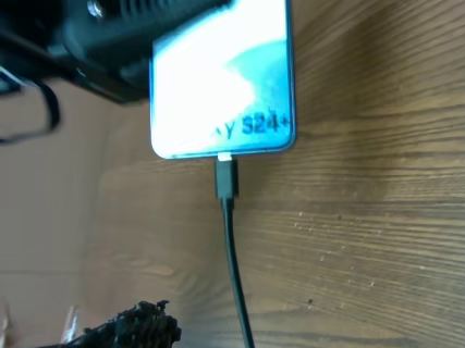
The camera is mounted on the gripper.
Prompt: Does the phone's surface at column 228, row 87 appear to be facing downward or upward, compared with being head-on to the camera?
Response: upward

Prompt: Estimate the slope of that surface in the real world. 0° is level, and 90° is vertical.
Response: 39°

